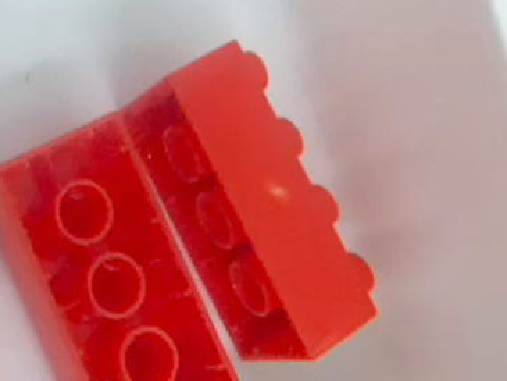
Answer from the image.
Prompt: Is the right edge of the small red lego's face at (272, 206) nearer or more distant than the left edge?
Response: More distant

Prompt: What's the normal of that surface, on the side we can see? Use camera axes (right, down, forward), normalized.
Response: x=0.45, y=-0.16, z=-0.88

